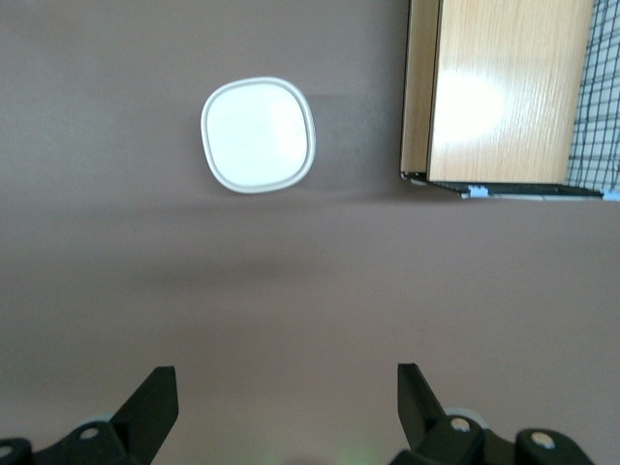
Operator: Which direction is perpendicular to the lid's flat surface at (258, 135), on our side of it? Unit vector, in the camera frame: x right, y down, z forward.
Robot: [-0.01, 0.17, -0.99]
